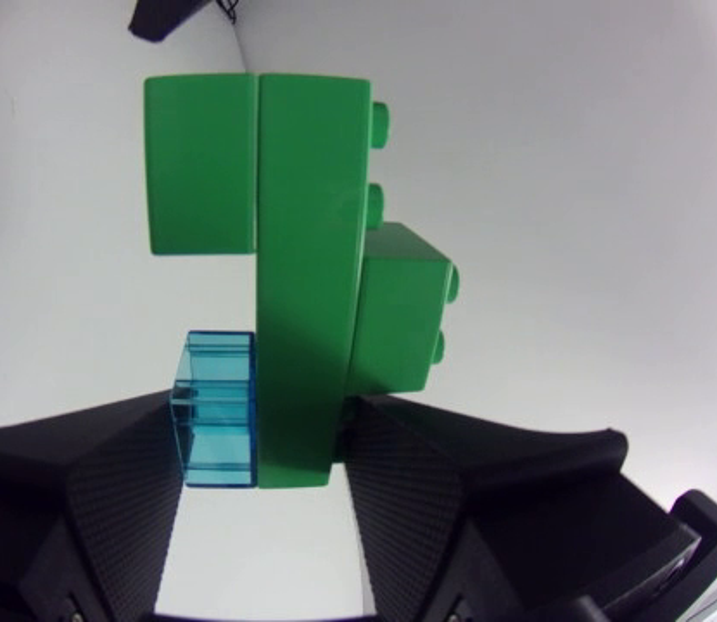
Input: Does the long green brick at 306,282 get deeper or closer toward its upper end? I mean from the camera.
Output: Closer.
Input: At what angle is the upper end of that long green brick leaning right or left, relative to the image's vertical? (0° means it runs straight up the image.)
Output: Right by 3°.
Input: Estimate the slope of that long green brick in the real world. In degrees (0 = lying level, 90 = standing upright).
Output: 22°.
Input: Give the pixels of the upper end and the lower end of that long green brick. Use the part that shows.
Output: 314,75 and 292,488
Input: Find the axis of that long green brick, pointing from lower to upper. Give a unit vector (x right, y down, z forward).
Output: [0.10, -0.90, -0.41]
